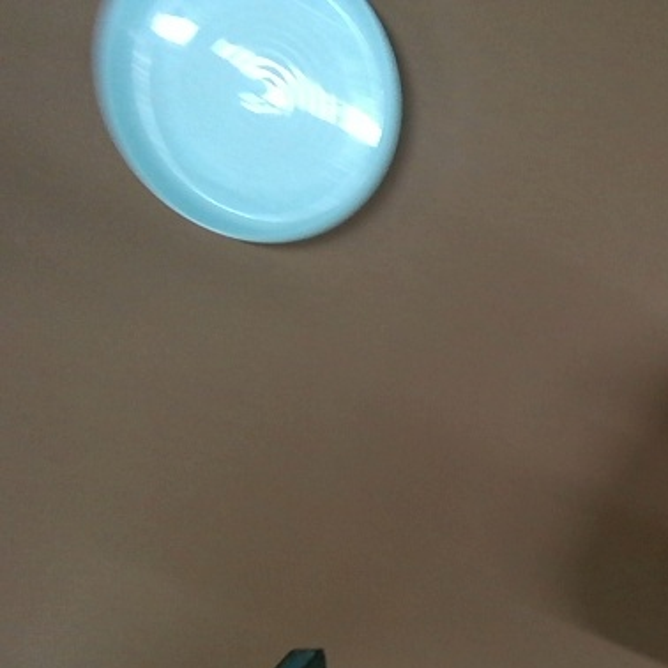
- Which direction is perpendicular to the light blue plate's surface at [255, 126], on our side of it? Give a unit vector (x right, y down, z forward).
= (-0.26, 0.11, -0.96)
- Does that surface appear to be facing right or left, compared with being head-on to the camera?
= Left.
